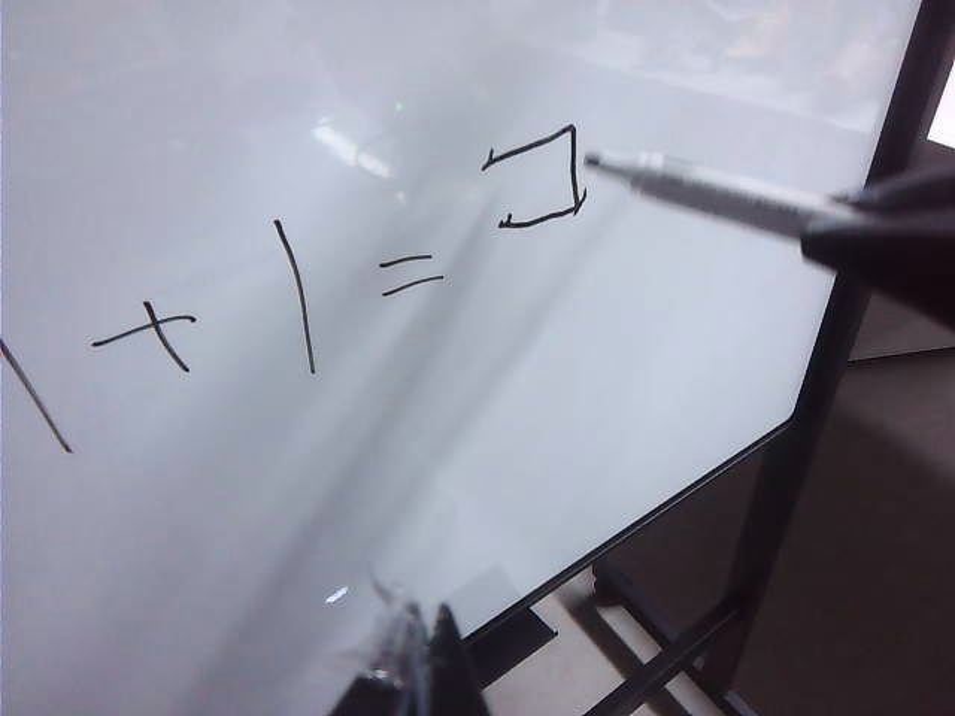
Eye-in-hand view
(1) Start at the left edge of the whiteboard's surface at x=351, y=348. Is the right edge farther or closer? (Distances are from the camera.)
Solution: farther
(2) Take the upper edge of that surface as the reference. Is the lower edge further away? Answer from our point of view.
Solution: yep
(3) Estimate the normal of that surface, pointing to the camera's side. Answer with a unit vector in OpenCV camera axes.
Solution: (0.56, 0.48, -0.67)
